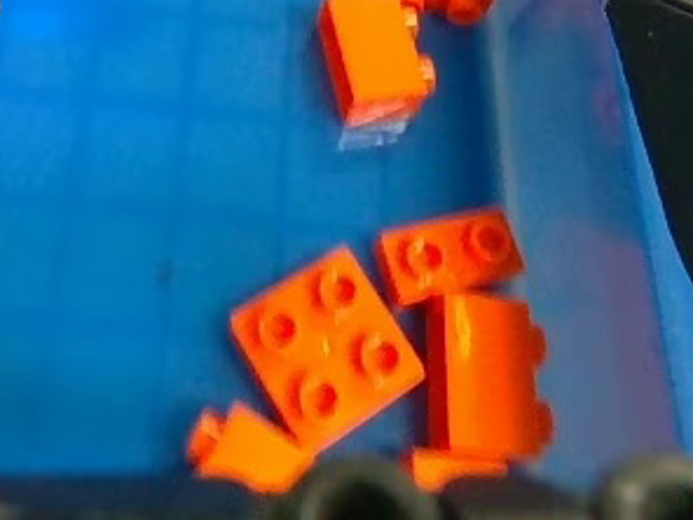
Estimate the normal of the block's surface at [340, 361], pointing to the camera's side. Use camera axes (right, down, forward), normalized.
[0.14, -0.32, -0.94]
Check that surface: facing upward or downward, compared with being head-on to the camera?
Up
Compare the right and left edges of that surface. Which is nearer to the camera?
Left
